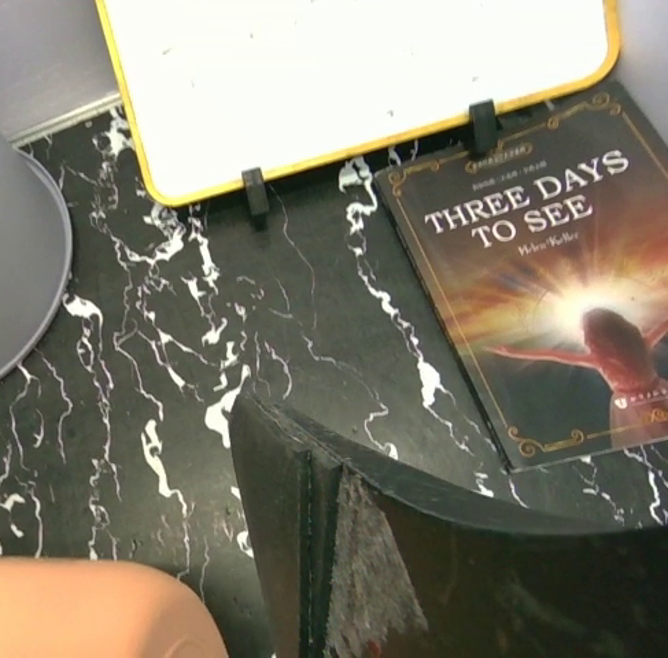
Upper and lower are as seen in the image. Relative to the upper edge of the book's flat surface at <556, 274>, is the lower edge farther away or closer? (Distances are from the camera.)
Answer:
Closer
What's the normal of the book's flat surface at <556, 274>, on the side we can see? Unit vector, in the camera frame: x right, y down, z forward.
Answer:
[0.00, -0.31, -0.95]
